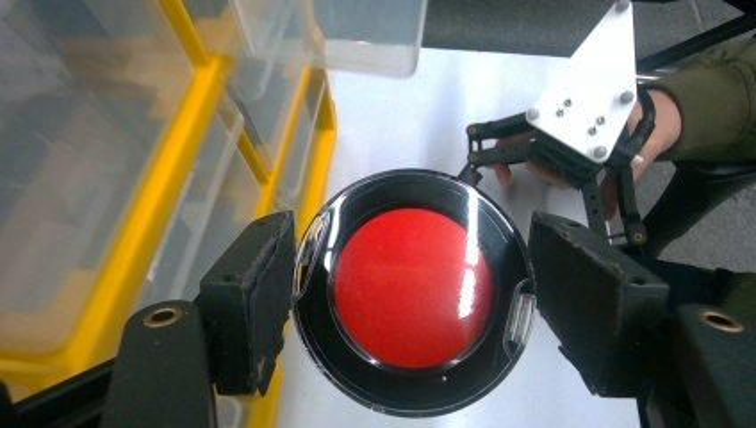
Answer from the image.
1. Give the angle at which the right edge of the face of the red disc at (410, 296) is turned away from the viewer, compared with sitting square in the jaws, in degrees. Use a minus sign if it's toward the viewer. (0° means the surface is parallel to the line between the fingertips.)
-1
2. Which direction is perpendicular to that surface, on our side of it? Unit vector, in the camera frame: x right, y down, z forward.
[-0.02, -0.14, -0.99]
